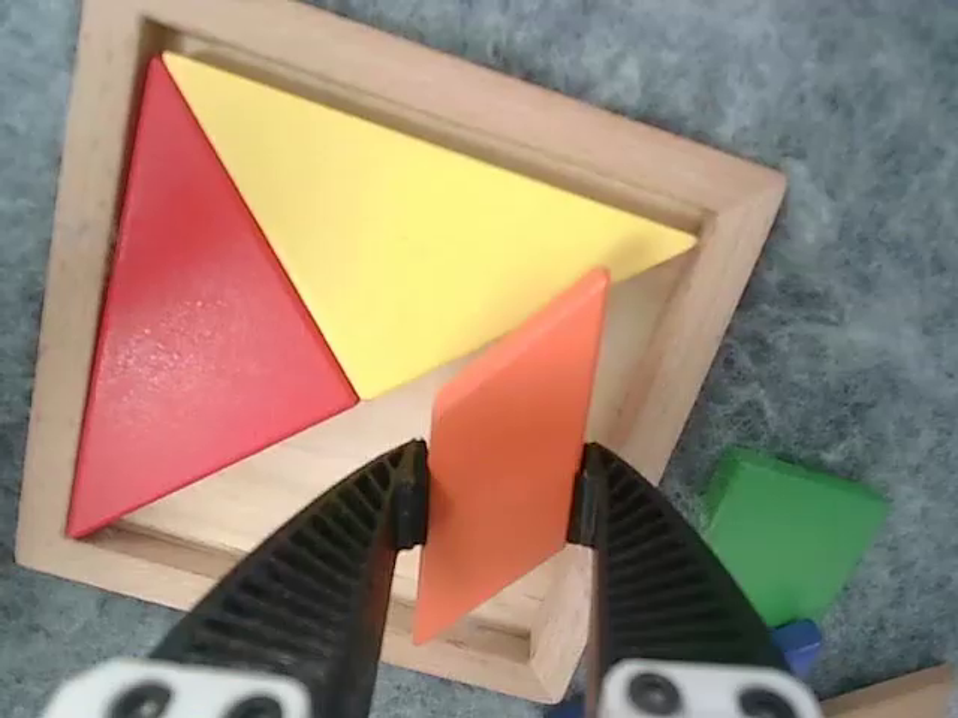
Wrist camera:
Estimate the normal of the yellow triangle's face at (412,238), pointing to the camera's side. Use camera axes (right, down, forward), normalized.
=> x=-0.05, y=0.30, z=-0.95
